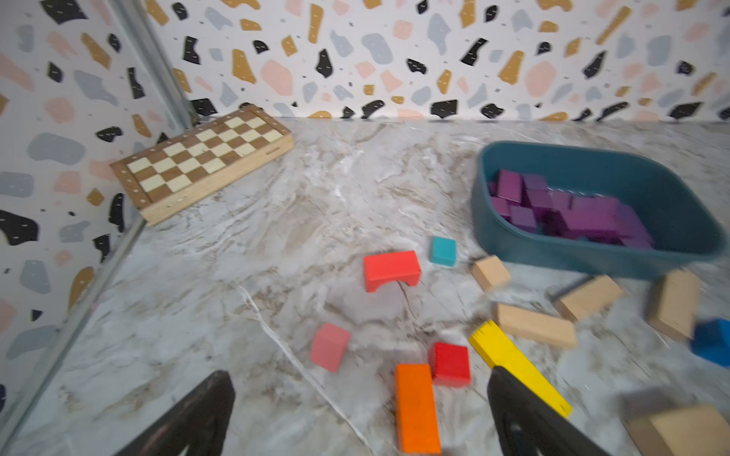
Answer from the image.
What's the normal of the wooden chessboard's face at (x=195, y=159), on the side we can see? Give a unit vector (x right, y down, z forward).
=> [0.00, -0.62, -0.78]
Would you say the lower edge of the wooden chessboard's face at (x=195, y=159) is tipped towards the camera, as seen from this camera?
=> Yes.
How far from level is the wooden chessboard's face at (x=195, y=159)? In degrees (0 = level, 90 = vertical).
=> 2°.
